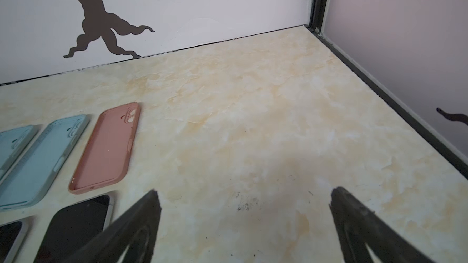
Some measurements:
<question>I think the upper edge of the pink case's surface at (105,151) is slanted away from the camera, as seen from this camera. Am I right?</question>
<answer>Yes</answer>
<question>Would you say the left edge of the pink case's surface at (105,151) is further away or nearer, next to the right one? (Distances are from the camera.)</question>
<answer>Further away</answer>
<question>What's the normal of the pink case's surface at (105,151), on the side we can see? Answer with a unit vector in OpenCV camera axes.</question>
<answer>x=-0.15, y=-0.59, z=-0.80</answer>
